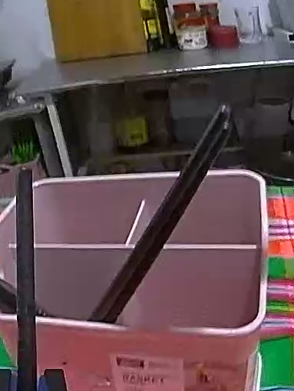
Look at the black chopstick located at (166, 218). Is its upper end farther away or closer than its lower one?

closer

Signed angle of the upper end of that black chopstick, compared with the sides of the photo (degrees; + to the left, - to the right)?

-31

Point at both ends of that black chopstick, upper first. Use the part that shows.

(230, 108) and (98, 326)

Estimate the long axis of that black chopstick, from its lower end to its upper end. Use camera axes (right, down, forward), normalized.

(0.41, -0.73, -0.54)

